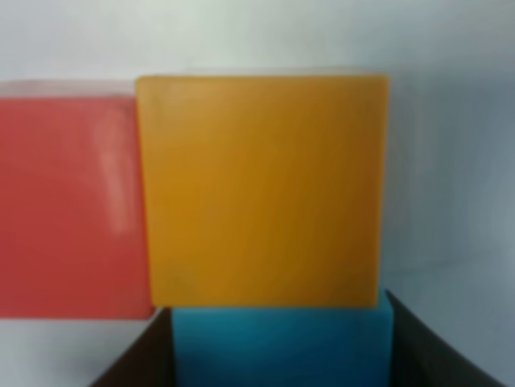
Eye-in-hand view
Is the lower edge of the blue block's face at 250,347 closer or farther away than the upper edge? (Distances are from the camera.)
Farther away
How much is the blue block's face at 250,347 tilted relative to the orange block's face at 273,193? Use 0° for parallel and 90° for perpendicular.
6°
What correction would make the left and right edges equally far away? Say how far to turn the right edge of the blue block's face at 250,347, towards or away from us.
Turn it 4° away from us
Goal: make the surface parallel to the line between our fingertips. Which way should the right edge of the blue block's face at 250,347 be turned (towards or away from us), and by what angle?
Turn it 4° away from us
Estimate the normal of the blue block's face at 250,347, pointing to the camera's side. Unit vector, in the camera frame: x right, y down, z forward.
x=-0.04, y=0.35, z=-0.94
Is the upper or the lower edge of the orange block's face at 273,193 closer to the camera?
The upper edge
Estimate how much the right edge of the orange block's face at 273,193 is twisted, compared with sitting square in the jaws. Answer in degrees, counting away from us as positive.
-3
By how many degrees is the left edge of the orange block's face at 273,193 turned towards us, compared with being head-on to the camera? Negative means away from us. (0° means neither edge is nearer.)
0
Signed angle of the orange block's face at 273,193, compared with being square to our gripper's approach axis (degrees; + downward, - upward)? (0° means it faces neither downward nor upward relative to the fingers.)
-8
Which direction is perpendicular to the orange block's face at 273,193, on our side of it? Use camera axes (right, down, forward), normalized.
x=-0.03, y=0.25, z=-0.97
